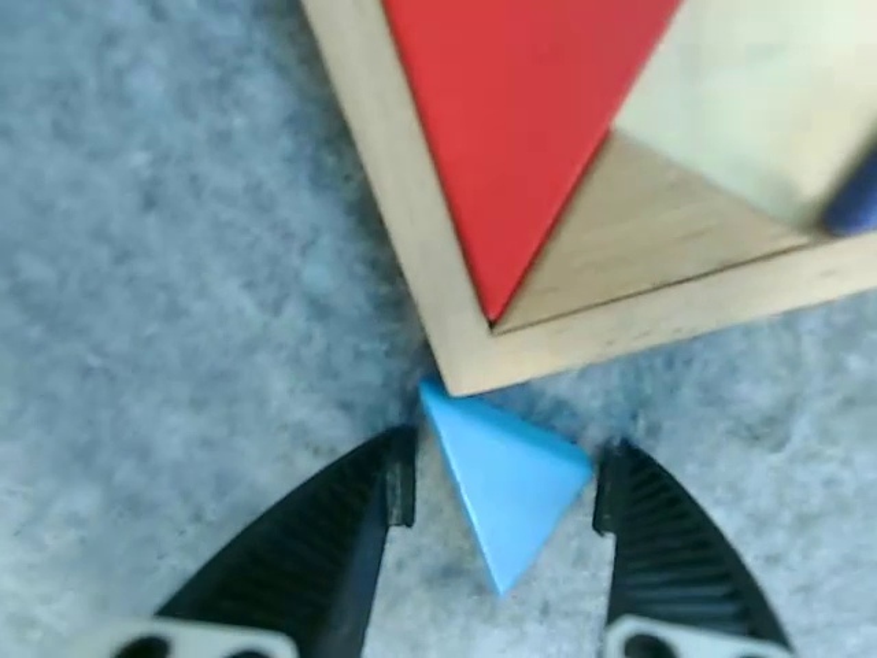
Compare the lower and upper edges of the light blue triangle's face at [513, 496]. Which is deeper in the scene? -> Lower.
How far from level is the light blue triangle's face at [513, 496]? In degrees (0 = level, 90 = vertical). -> 8 degrees.
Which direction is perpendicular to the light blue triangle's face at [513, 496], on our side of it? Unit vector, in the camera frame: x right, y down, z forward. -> x=0.05, y=0.31, z=-0.95
